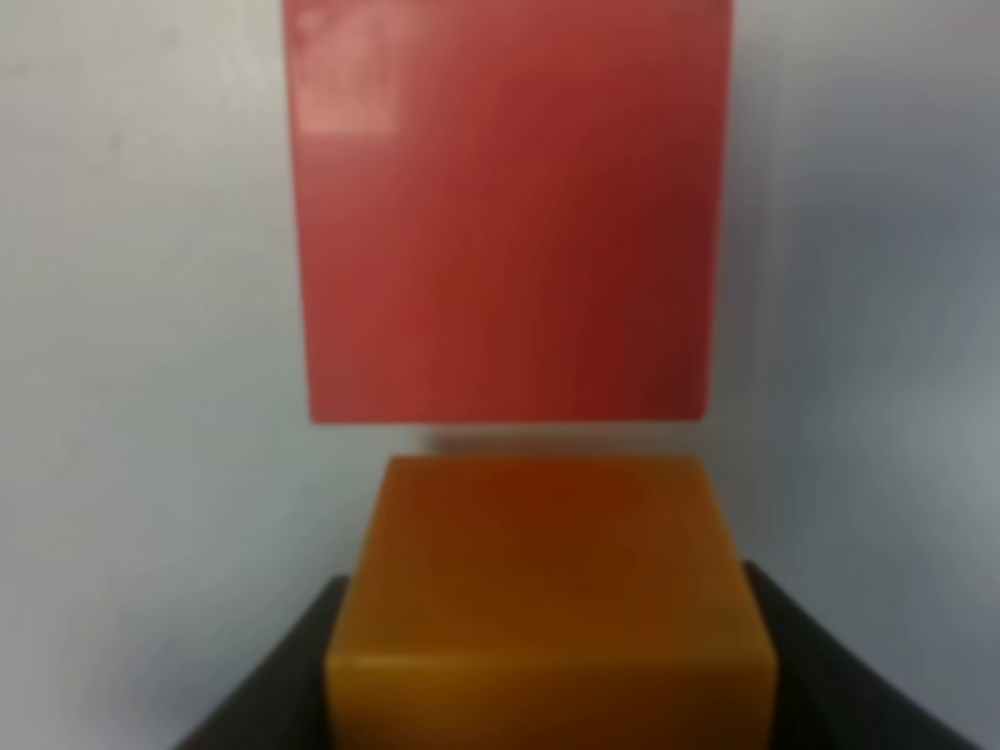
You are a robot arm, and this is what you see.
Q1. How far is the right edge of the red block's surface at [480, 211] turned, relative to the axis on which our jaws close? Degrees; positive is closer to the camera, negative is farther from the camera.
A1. 1

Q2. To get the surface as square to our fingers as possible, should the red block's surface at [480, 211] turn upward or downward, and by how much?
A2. Turn it down by 6 degrees.

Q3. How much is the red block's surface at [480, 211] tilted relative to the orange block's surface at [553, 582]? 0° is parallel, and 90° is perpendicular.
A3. 79 degrees.

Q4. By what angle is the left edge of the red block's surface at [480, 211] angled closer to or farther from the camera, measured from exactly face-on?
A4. 0 degrees.

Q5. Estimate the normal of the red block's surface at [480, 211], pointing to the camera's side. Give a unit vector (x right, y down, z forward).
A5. x=0.01, y=0.28, z=-0.96

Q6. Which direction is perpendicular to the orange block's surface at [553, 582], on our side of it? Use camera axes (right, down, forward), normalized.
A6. x=0.00, y=-0.89, z=-0.45

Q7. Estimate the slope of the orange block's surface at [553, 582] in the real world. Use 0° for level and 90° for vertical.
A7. 79 degrees.

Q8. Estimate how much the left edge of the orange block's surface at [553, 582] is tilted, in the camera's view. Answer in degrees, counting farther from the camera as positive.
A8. -3

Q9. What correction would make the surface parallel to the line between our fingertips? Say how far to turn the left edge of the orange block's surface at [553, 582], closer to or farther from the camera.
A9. Turn it closer to the camera by 1 degree.

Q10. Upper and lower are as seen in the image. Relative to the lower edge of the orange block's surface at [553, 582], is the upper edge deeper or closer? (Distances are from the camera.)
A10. Deeper.

